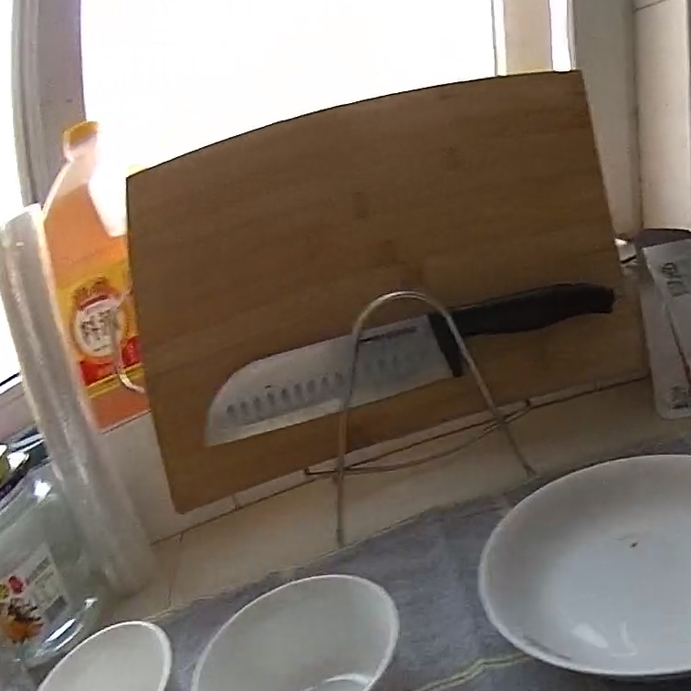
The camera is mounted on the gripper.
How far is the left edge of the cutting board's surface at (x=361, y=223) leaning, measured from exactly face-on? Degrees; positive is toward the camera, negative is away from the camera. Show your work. Normal (right, down, forward): x=-0.07, y=-0.12, z=-0.99
Result: -2
